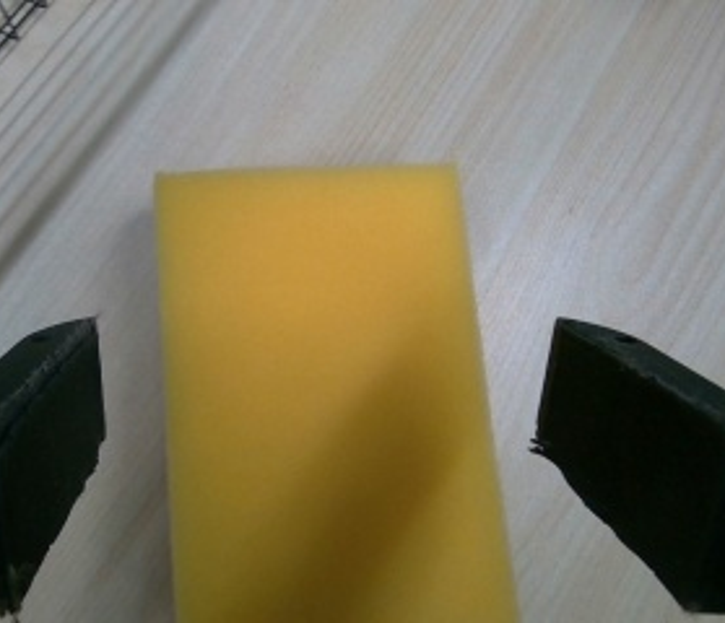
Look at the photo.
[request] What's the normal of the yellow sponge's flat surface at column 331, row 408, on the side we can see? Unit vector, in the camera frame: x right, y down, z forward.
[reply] [0.25, -0.16, -0.96]
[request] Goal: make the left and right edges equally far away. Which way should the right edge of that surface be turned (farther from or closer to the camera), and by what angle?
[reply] Turn it closer to the camera by 11 degrees.
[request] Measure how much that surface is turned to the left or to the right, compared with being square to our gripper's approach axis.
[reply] Right by 6 degrees.
